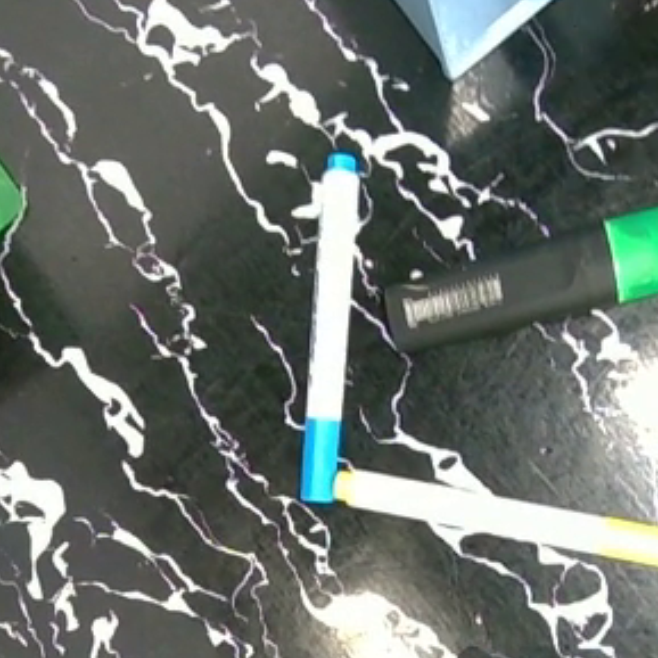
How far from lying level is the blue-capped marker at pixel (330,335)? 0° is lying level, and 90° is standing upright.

1 deg

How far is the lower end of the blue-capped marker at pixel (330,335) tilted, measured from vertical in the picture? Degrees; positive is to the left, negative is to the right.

4

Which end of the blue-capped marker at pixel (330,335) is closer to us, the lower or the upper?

the lower end

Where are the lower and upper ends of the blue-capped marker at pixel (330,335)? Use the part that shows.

(318,502) and (343,153)

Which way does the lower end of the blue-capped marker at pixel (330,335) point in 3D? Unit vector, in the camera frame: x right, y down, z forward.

[-0.06, 0.99, -0.16]

